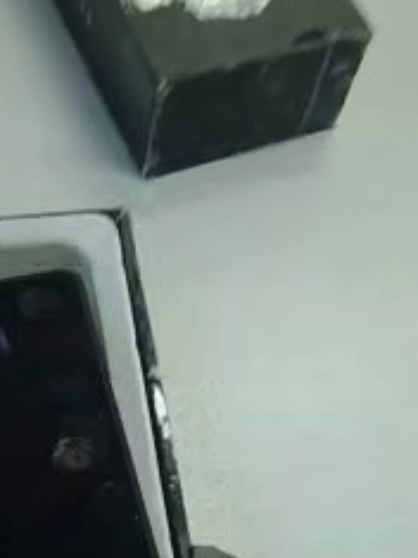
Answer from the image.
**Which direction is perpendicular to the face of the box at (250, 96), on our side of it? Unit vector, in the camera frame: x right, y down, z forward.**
[0.42, 0.73, -0.54]

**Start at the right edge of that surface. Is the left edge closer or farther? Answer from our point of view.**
closer

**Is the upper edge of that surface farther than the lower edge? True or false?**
false

